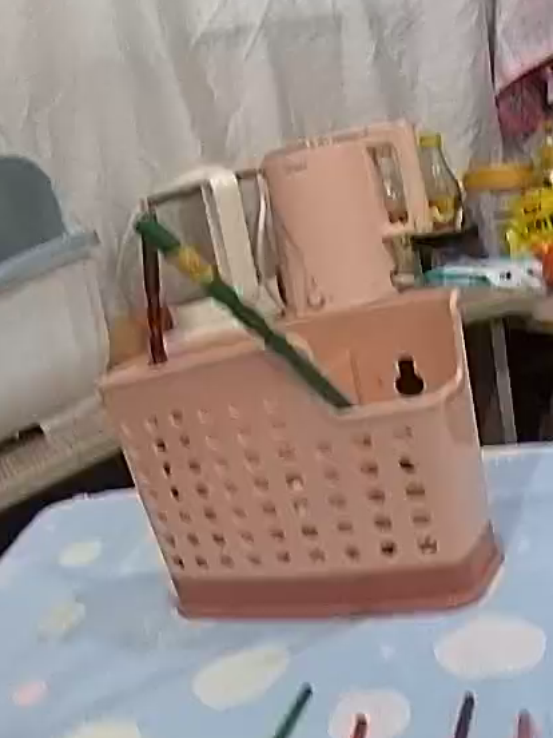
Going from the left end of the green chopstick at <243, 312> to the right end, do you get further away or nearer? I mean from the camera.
further away

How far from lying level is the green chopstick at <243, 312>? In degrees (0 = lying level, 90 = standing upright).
59 deg

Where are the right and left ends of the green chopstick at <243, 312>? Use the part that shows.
<349, 410> and <137, 218>

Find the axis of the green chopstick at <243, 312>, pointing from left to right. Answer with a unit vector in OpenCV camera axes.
(0.66, 0.63, 0.41)

